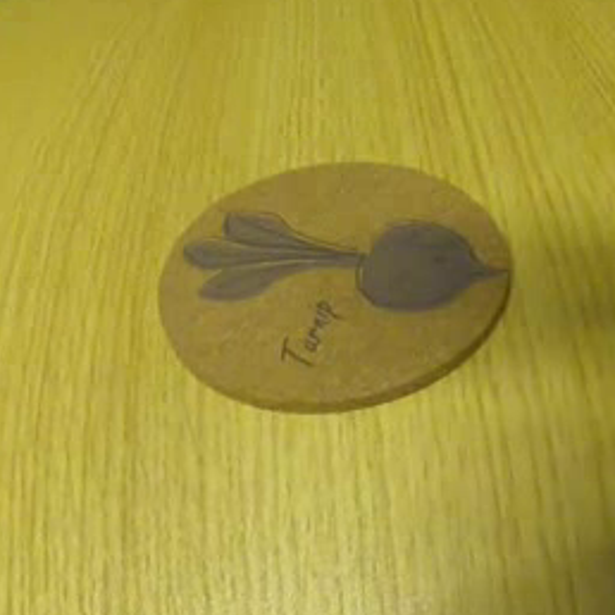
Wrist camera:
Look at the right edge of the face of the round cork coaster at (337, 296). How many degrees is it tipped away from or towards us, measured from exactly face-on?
Towards us by 10°
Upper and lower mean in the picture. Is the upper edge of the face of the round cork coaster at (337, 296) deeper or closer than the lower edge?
Deeper
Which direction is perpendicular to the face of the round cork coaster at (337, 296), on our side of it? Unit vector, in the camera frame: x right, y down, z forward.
[-0.19, -0.55, -0.82]
